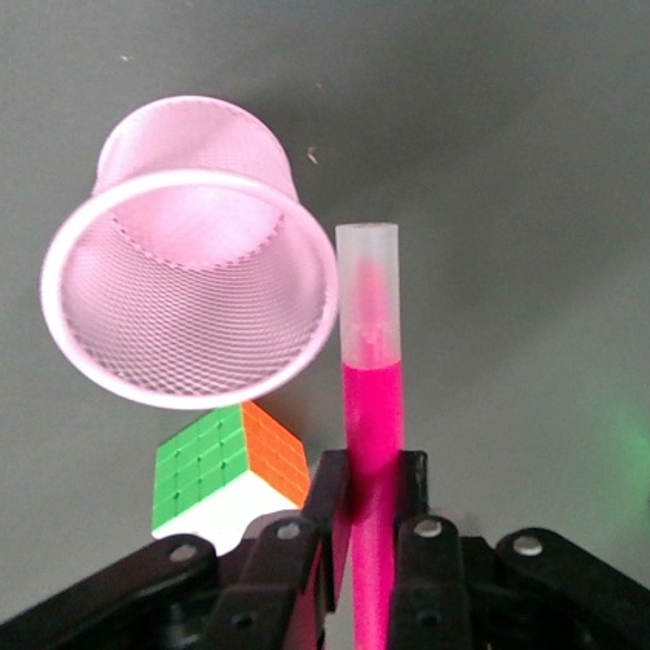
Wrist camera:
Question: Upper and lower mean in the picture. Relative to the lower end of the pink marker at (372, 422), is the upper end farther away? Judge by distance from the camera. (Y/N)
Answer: N

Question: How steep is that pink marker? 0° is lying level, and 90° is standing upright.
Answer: 26 degrees

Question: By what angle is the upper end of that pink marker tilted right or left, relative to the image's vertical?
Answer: 1 degree left

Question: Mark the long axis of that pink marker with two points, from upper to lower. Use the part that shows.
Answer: (369, 224) and (376, 649)

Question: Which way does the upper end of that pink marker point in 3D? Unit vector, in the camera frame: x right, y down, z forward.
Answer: [-0.03, -0.99, -0.15]

